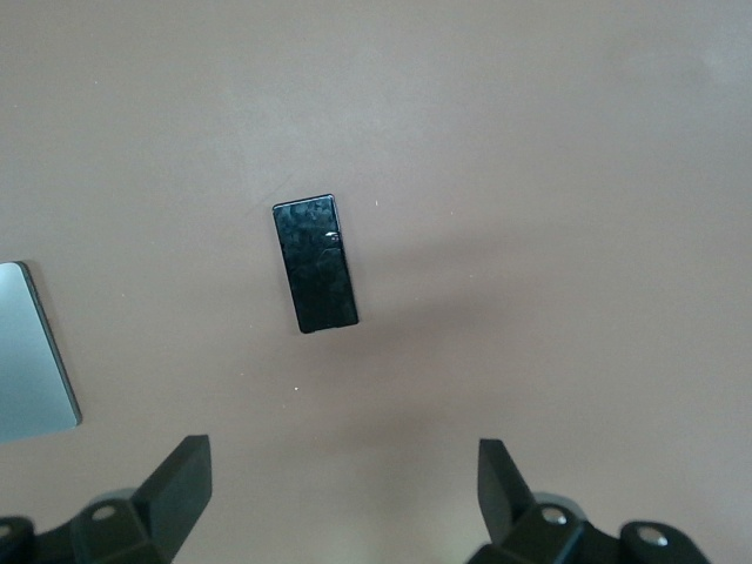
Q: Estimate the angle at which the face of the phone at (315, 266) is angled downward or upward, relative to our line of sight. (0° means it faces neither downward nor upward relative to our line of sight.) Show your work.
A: Normal (right, down, forward): x=0.05, y=0.18, z=-0.98
Result: downward by 9°
